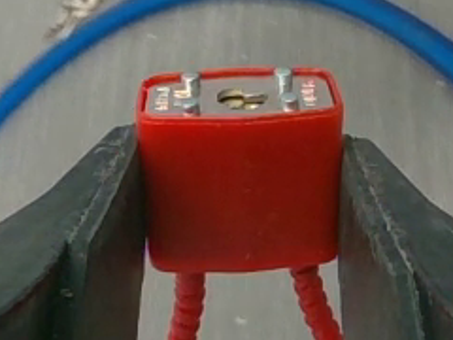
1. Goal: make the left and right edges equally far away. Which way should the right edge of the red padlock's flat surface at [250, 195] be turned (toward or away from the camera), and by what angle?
turn it toward the camera by 4 deg
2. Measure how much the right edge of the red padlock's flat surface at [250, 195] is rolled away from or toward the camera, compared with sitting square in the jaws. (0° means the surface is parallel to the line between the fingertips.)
away from the camera by 3 deg
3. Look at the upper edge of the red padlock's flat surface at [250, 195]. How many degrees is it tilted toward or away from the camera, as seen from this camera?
toward the camera by 28 deg
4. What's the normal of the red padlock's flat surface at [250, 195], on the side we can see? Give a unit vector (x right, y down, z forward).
[0.03, 0.45, -0.89]
